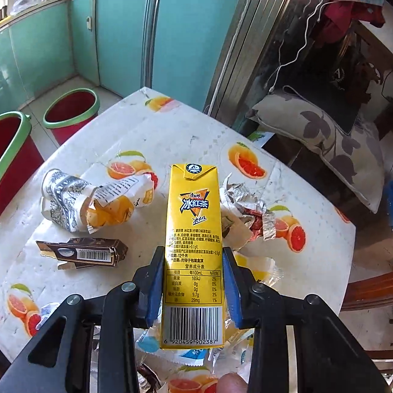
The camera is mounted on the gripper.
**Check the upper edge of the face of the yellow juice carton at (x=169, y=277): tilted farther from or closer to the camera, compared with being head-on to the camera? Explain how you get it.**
Normal (right, down, forward): [0.15, -0.57, -0.81]
Result: Farther.

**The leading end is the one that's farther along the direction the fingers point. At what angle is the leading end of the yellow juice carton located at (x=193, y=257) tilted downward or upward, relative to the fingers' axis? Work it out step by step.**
Ends: upper (x=193, y=163); lower (x=192, y=349)
Axis, lower to upper (right, down, forward): [-0.01, -0.81, 0.58]
Fingers: [-0.03, -0.22, 0.98]
Result: 42 degrees up.

